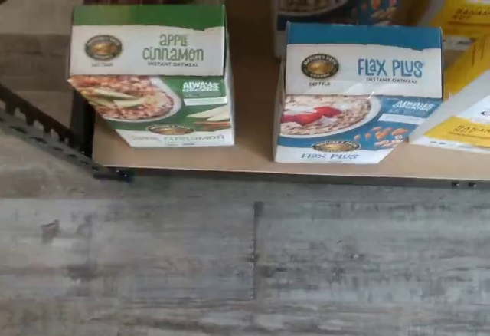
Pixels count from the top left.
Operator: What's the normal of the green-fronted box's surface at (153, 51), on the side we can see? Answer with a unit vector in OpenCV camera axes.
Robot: x=-0.01, y=-0.21, z=-0.98
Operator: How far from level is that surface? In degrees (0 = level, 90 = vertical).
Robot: 2°
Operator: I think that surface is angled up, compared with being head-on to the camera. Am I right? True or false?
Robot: true
